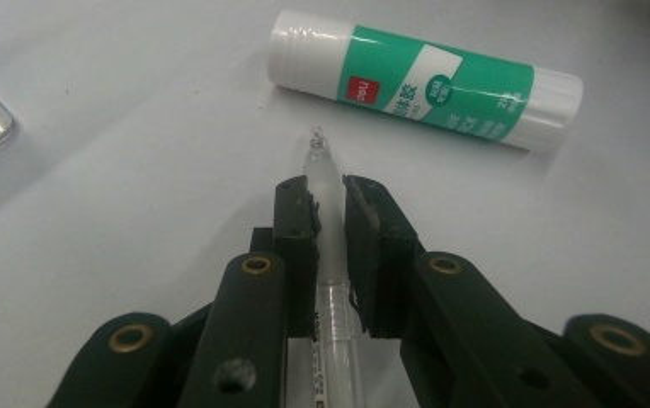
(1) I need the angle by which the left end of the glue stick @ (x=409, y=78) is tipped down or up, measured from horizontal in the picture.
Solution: Up by 16°.
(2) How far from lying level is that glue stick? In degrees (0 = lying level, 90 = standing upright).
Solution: 2°.
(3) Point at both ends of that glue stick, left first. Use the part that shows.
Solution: (x=270, y=40) and (x=569, y=124)
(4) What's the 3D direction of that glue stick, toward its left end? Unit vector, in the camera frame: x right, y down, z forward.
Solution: x=-0.95, y=-0.31, z=0.02
